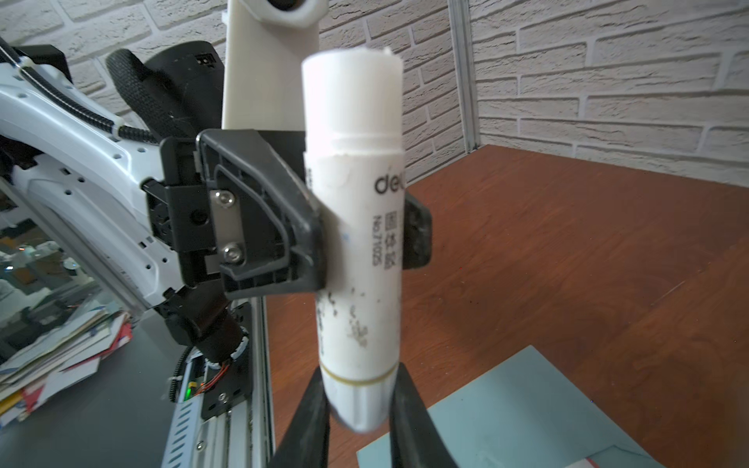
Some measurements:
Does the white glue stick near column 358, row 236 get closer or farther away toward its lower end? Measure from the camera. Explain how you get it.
Ends: lower column 368, row 432; upper column 348, row 48
Axis, upper to lower (right, down, forward): [0.04, 0.96, 0.28]
Result: Farther away.
